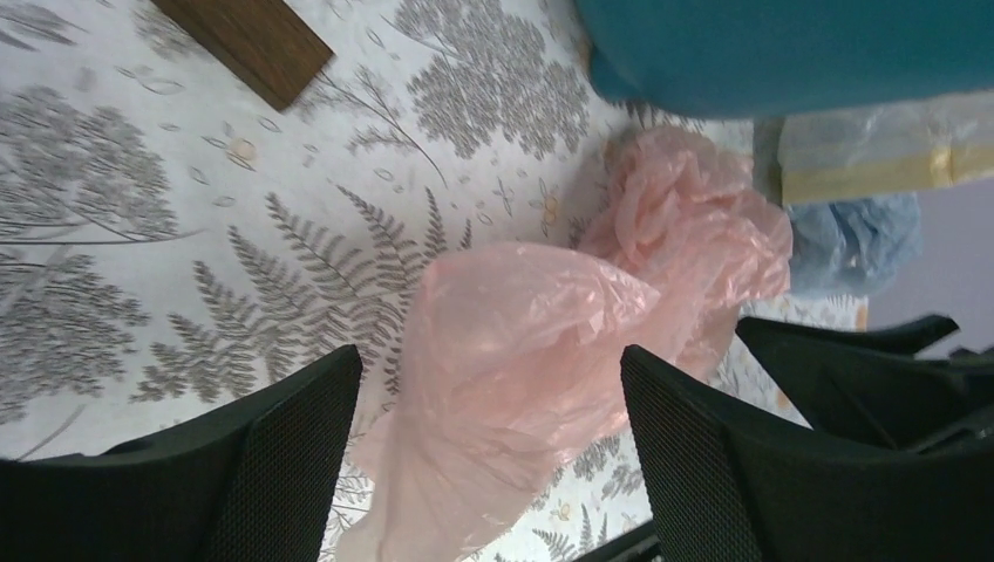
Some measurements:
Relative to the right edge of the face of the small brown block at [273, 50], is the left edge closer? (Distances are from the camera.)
yes
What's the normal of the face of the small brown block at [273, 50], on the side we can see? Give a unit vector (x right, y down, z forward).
x=0.56, y=0.15, z=-0.81
